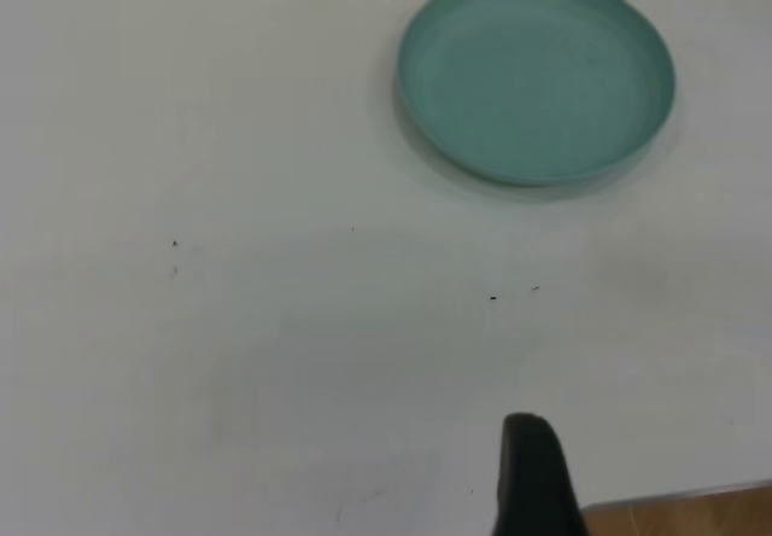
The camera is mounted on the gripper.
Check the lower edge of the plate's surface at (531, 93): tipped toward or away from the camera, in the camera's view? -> toward
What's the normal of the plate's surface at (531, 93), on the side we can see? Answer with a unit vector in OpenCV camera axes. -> x=-0.02, y=-0.45, z=-0.89
